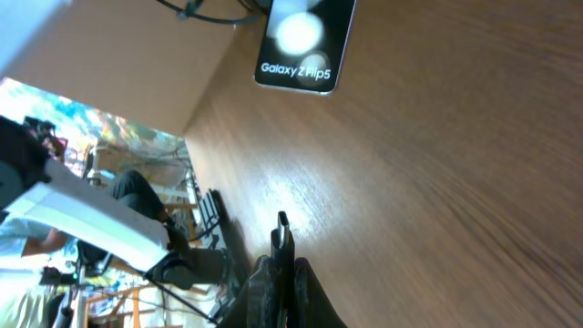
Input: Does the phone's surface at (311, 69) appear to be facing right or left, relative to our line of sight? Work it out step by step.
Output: Normal (right, down, forward): [-0.35, -0.05, -0.94]
Result: Left
